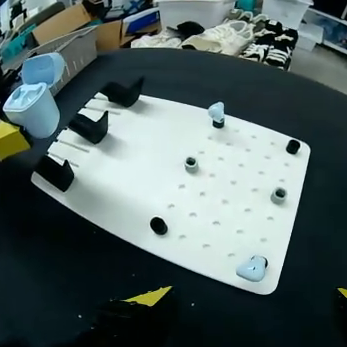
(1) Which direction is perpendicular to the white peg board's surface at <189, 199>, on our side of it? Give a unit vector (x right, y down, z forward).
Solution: x=-0.16, y=-0.54, z=-0.82
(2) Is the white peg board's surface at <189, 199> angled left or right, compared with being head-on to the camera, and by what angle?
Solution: 6 degrees left
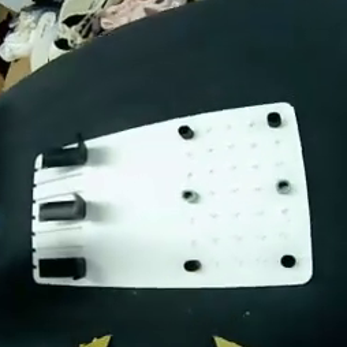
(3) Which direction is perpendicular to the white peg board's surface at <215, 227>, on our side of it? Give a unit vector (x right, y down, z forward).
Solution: x=-0.36, y=-0.25, z=-0.90
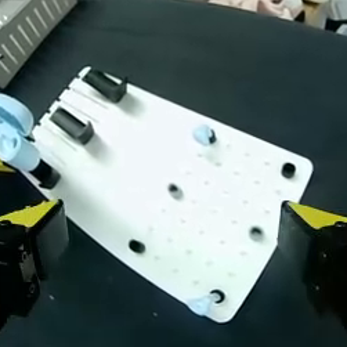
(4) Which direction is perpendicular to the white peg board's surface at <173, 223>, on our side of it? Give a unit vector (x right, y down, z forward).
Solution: x=-0.24, y=-0.34, z=-0.91
